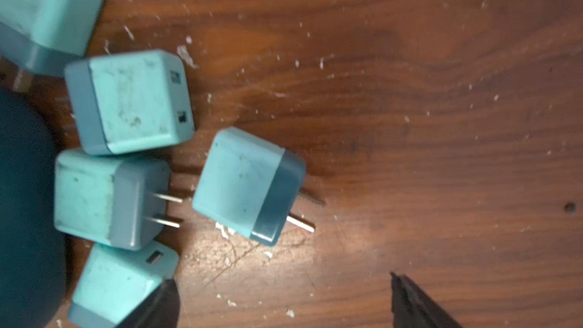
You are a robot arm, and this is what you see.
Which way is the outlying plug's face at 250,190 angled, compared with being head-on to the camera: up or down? down
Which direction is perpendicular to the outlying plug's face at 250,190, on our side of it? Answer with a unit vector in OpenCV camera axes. (-0.02, 0.17, -0.99)
